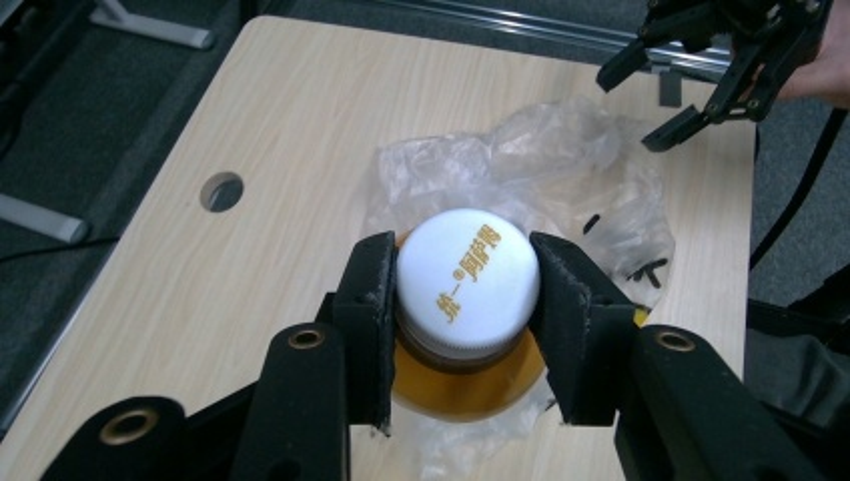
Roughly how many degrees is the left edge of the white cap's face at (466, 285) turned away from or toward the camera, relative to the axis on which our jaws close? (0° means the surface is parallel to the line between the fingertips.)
toward the camera by 1 degree
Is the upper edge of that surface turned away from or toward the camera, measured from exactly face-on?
away from the camera
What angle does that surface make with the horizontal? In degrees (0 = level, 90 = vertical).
7 degrees
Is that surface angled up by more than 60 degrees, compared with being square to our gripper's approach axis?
no
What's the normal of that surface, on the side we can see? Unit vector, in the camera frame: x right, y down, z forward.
[0.01, -0.35, -0.94]
